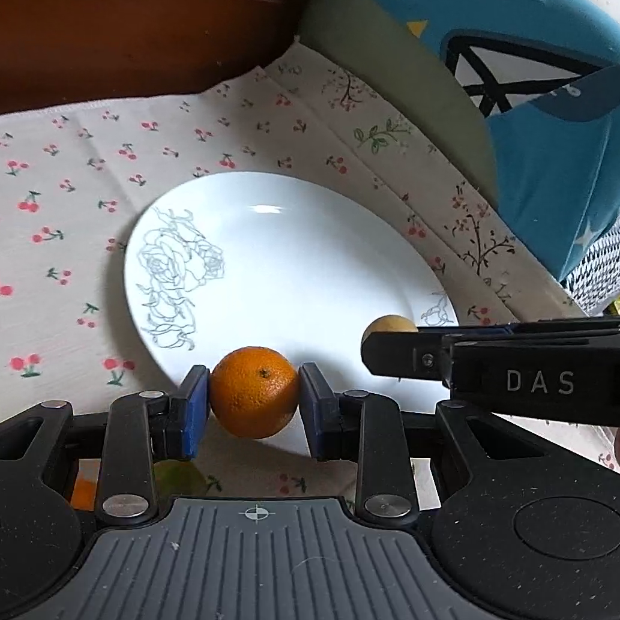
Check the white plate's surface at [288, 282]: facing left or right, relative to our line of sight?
right

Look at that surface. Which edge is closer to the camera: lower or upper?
lower

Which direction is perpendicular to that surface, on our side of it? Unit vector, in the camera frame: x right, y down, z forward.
[0.39, -0.57, -0.72]

